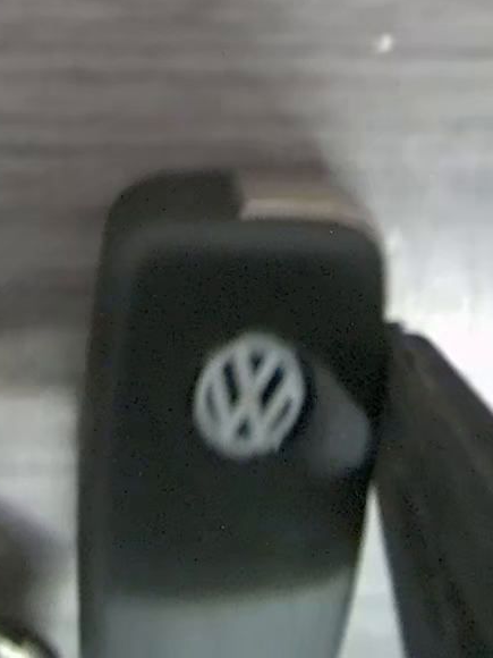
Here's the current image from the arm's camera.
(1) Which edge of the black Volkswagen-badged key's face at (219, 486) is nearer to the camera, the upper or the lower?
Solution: The upper edge
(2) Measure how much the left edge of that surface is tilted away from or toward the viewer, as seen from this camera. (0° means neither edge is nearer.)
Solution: Toward the viewer by 6 deg
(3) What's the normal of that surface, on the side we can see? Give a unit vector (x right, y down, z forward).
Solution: [0.12, 0.51, -0.85]
